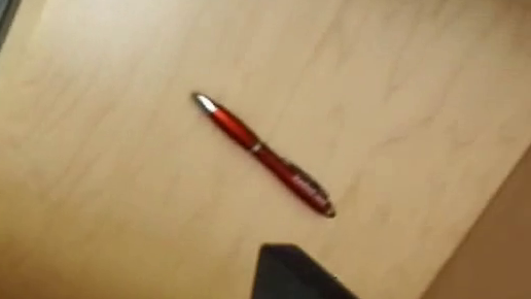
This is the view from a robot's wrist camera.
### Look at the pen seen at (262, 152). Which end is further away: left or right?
Right.

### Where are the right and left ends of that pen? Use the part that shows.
(336, 214) and (193, 94)

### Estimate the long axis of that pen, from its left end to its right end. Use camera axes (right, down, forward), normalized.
(0.64, 0.60, 0.47)

